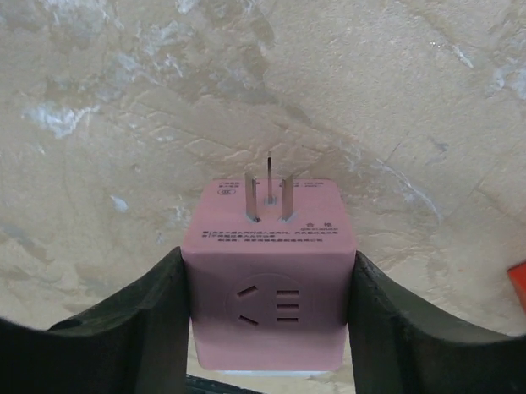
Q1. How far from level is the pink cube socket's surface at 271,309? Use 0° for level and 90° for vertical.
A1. 1°

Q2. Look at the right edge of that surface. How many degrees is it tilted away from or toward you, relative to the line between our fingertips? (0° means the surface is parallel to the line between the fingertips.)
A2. 0°

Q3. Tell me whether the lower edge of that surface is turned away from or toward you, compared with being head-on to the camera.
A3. Away

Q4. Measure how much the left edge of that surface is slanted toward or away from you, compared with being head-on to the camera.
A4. 1° away

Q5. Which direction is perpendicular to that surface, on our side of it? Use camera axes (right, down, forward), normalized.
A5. [-0.04, 0.42, -0.91]

